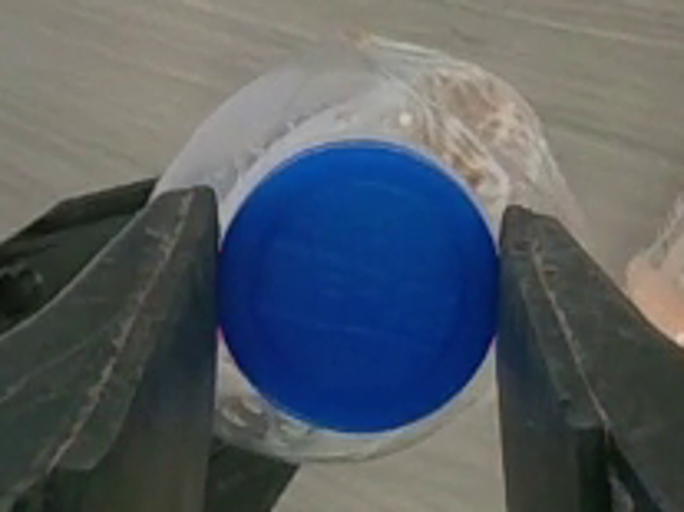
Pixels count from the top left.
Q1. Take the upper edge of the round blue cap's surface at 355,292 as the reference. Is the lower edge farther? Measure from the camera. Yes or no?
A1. yes

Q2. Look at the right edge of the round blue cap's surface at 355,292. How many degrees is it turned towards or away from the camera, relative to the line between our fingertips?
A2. 1 degree away

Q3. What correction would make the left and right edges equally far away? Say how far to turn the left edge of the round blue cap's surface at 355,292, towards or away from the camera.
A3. 0 degrees

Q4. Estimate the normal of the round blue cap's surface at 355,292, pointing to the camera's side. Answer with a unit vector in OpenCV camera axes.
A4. [0.00, 0.17, -0.99]

